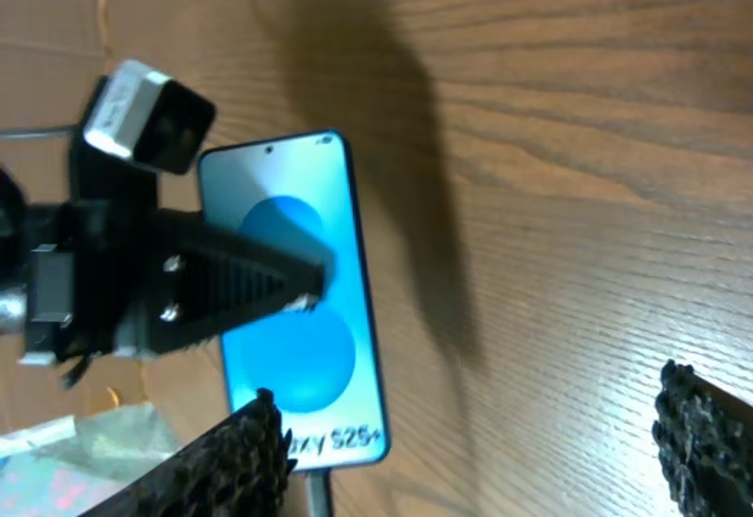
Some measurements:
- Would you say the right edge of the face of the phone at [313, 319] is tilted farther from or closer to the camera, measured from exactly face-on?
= Closer.
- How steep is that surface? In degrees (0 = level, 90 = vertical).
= 41 degrees.
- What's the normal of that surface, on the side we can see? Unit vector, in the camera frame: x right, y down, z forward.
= [-0.22, 0.02, -0.98]
